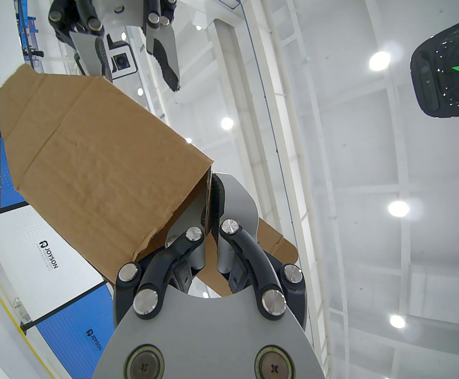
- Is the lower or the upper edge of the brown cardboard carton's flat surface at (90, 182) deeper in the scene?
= Upper.
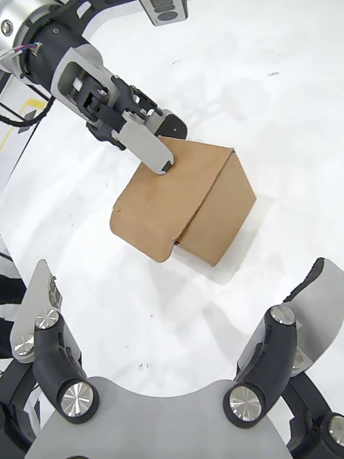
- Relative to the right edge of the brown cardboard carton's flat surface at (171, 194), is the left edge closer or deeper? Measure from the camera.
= Deeper.
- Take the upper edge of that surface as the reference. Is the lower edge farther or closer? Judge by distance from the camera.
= Closer.
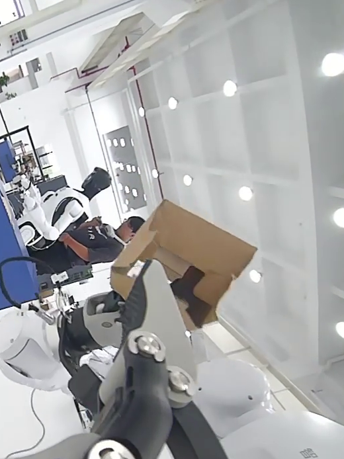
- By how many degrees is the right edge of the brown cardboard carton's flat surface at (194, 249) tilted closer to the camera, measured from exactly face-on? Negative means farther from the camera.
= -6
